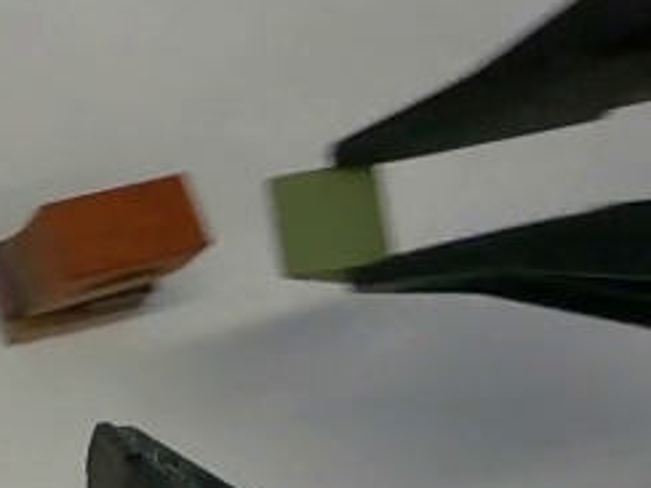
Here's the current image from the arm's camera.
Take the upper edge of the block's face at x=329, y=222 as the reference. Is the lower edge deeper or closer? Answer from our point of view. closer
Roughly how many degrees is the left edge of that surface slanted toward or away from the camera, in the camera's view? 1 degree toward the camera
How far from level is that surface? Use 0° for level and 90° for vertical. 33 degrees
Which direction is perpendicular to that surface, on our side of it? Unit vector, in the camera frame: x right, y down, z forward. (0.01, -0.29, -0.96)
